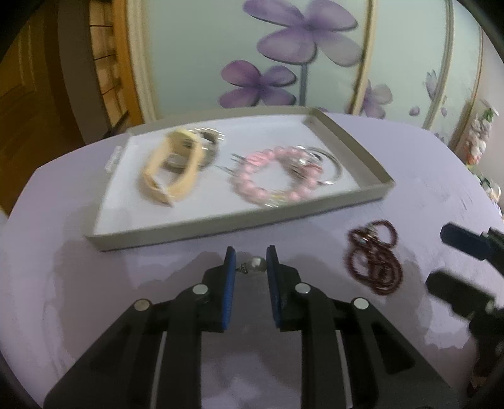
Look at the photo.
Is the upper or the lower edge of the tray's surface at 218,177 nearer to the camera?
Lower.

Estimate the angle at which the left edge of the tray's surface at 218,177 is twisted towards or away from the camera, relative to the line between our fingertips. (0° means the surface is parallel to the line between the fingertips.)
1° towards.

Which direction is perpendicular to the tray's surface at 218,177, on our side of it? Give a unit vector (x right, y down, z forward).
[0.04, -0.65, -0.76]

